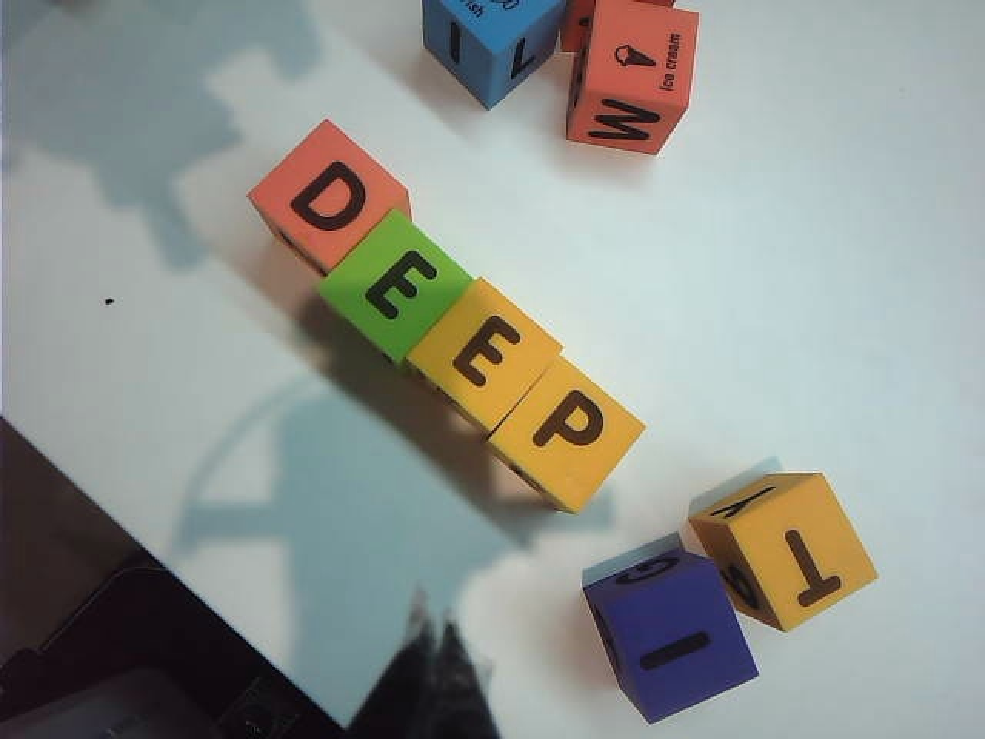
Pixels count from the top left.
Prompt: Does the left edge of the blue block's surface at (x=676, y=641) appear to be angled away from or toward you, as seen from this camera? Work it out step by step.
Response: Normal (right, down, forward): (0.07, -0.15, -0.99)
Result: Toward me

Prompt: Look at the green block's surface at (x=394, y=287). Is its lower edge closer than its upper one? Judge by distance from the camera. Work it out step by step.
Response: Normal (right, down, forward): (0.07, -0.14, -0.99)
Result: Yes

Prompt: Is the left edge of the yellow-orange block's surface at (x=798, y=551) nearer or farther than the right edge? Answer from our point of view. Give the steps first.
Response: Normal (right, down, forward): (0.07, -0.16, -0.99)
Result: Nearer

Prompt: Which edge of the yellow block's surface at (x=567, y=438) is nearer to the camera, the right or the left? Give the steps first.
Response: Normal (right, down, forward): (0.07, -0.17, -0.98)
Result: The left edge

